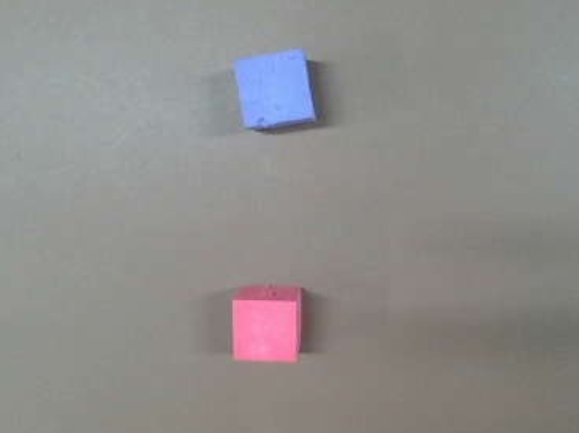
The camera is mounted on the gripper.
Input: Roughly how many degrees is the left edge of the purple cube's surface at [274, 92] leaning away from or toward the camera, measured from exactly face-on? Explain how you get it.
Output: Normal (right, down, forward): x=-0.09, y=0.09, z=-0.99
Result: 6° away from the camera
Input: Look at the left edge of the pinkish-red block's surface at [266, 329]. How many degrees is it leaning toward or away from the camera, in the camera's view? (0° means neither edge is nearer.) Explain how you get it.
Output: Normal (right, down, forward): x=-0.11, y=0.10, z=-0.99
Result: 9° away from the camera
